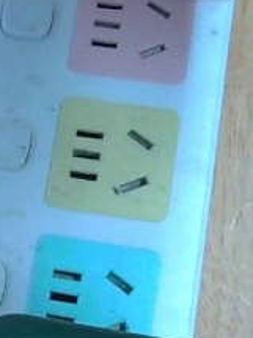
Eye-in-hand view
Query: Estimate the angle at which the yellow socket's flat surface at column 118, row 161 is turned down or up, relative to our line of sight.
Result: Up by 22°
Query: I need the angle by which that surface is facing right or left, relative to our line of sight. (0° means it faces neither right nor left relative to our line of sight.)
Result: Right by 10°
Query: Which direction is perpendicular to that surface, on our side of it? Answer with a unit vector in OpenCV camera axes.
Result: [0.17, -0.35, -0.92]
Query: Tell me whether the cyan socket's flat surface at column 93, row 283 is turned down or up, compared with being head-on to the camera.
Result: Up
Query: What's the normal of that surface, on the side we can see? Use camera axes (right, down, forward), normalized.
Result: [0.17, -0.35, -0.92]
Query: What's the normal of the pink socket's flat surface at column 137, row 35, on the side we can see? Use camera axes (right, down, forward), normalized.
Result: [0.18, -0.36, -0.92]
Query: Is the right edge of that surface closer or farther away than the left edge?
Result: Farther away
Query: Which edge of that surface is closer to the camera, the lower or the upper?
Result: Lower
